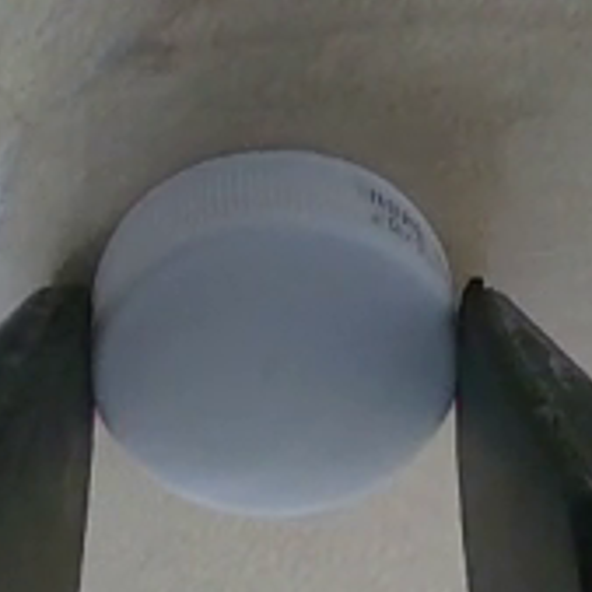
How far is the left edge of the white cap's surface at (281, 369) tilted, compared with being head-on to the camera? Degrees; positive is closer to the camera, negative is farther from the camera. 4
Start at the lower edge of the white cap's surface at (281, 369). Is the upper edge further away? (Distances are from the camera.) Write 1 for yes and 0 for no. 0
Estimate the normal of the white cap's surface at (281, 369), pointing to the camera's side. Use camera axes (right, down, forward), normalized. [0.07, 0.56, -0.83]
